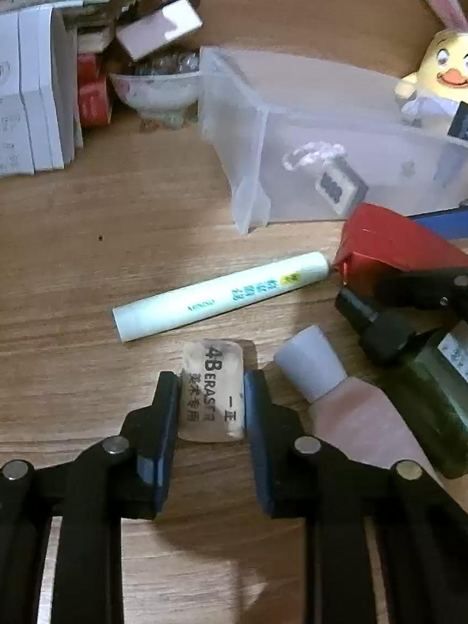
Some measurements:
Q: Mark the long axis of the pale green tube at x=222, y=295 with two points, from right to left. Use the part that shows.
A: x=329, y=260 and x=116, y=329
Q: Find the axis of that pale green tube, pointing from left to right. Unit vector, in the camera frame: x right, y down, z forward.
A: (0.89, -0.31, 0.32)
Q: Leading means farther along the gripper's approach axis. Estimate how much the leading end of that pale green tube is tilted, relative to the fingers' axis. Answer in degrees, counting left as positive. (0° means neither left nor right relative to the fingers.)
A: -70
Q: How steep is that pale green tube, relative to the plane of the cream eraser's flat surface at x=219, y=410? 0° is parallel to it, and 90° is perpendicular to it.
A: 1 degree
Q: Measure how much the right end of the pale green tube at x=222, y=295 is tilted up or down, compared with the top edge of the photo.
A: 18 degrees up
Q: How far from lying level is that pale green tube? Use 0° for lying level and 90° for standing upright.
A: 0 degrees
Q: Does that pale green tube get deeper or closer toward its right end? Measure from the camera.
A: deeper
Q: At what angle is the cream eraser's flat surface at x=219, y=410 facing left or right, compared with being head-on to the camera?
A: 3 degrees right
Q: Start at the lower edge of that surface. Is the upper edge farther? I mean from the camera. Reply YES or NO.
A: YES
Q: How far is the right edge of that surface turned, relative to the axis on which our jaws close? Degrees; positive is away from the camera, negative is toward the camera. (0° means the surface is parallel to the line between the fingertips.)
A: 0
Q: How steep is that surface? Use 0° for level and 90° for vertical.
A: 2 degrees
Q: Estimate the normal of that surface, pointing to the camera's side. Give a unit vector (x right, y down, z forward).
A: (0.07, -0.57, -0.82)
